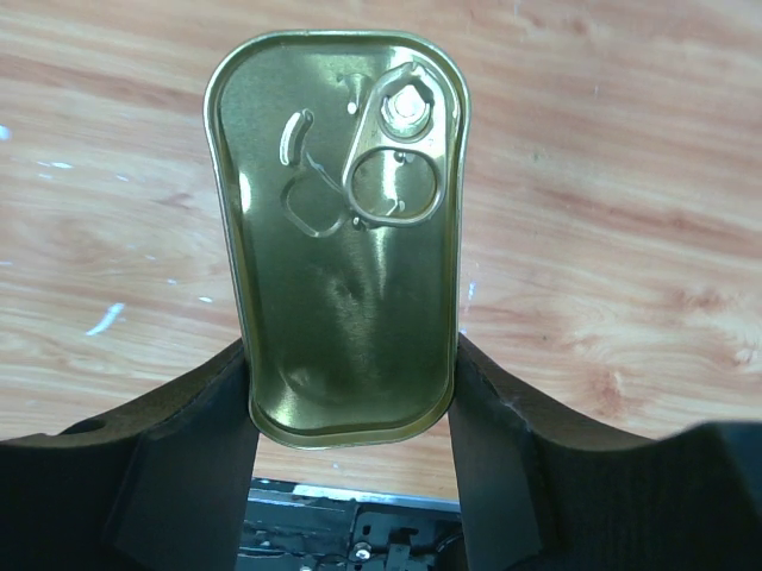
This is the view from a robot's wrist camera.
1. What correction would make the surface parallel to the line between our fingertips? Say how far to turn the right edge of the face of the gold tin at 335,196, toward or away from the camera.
turn it toward the camera by 4°
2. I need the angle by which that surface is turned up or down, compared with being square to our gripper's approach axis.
up by 30°
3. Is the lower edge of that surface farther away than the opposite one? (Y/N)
Y
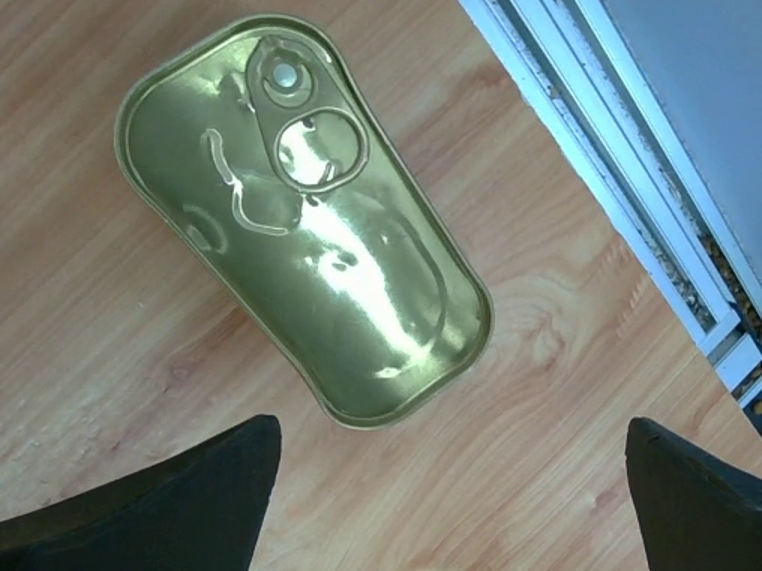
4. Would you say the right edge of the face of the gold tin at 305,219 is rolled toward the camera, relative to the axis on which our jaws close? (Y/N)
N
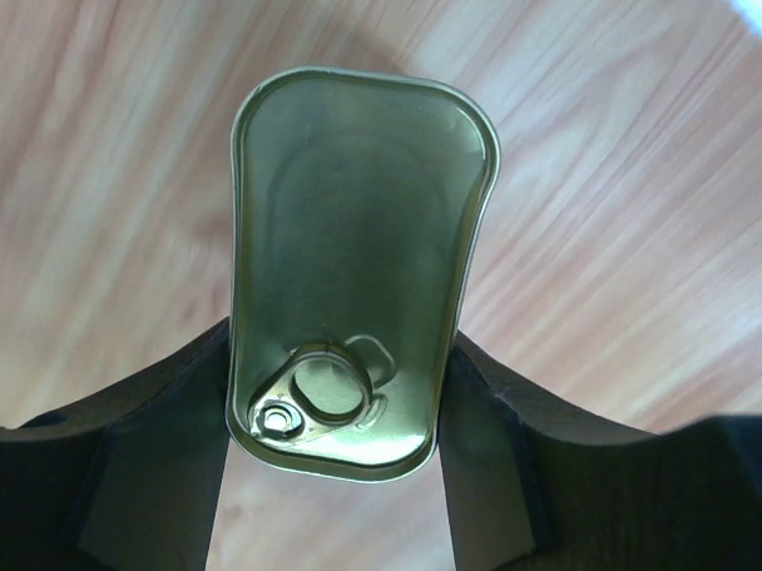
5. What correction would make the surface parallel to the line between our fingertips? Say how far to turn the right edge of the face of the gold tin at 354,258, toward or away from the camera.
turn it away from the camera by 2°
